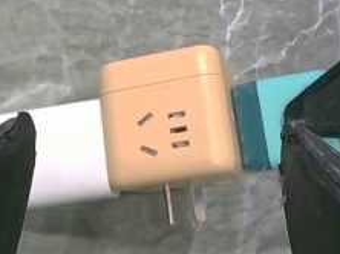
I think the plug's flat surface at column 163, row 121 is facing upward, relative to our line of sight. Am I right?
yes
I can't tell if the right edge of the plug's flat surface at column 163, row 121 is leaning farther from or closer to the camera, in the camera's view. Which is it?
closer
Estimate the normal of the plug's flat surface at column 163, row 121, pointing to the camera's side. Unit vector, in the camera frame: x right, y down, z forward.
x=-0.23, y=-0.13, z=-0.97
